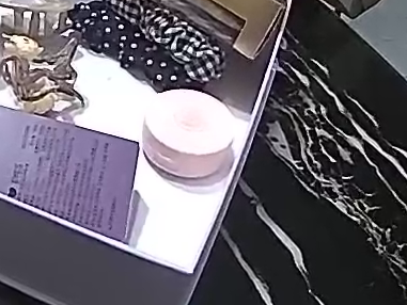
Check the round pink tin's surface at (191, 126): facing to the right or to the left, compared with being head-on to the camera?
right
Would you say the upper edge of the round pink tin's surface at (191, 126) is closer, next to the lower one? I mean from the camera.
nope
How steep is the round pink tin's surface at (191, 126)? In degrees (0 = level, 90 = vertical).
2°
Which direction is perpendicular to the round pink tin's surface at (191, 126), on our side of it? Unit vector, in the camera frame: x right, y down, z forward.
x=0.20, y=-0.68, z=-0.70
